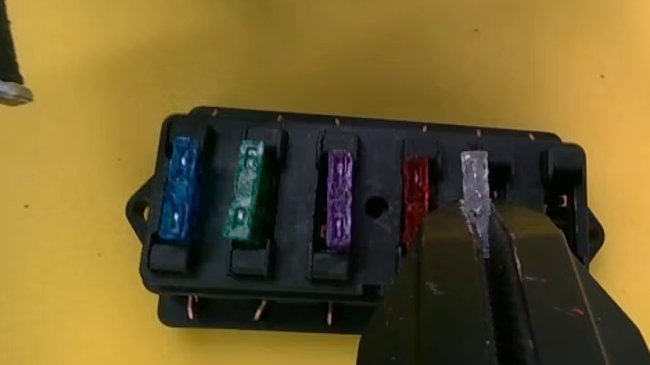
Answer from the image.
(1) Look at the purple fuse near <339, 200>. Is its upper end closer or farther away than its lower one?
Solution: farther away
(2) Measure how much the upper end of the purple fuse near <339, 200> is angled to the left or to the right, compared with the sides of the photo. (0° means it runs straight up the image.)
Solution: right by 2 deg
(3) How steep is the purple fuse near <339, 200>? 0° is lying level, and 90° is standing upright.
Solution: 6 deg
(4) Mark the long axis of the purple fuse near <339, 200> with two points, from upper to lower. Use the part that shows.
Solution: <341, 150> and <337, 250>
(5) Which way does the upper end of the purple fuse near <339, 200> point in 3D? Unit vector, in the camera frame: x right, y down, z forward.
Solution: x=0.04, y=-0.95, z=0.32
